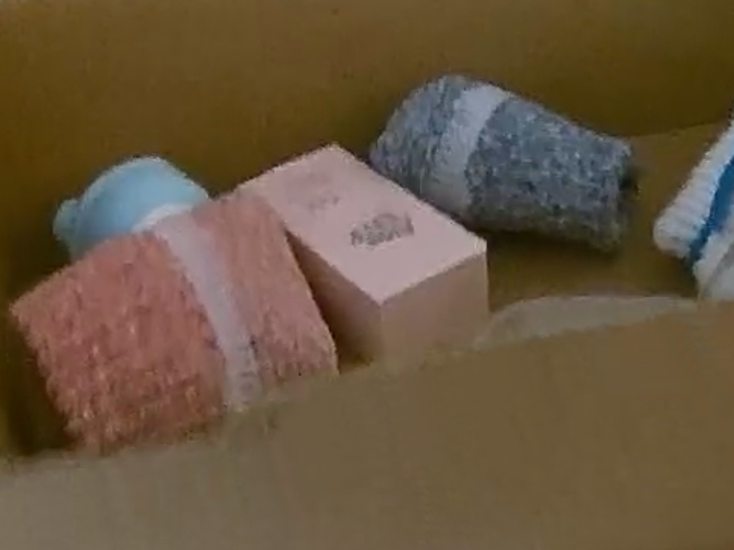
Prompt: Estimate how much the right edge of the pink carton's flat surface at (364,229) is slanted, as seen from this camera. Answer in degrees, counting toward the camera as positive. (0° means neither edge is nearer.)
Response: 8

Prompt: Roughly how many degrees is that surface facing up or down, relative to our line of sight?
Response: 55 degrees up

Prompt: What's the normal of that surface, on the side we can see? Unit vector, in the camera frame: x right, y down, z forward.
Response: (-0.08, -0.79, -0.60)

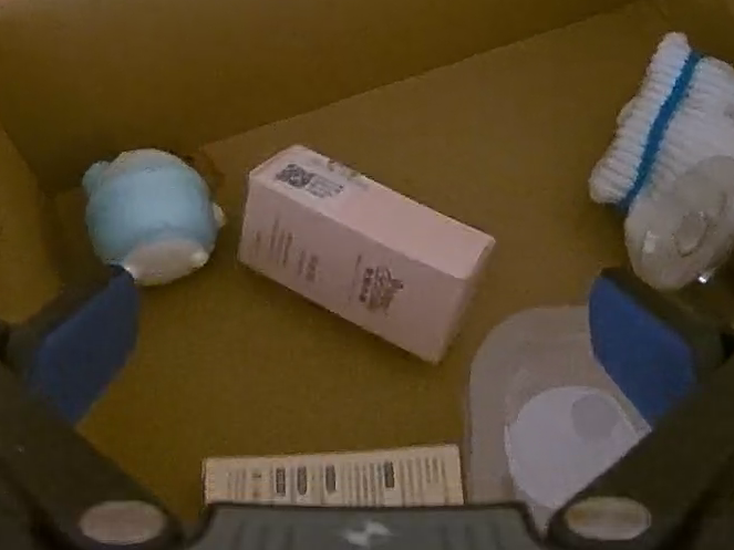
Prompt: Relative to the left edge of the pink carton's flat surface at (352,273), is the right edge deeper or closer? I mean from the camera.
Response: Closer

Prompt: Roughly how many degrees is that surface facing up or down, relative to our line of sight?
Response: 32 degrees down

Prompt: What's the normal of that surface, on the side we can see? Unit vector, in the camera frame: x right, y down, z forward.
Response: (-0.42, 0.48, -0.77)

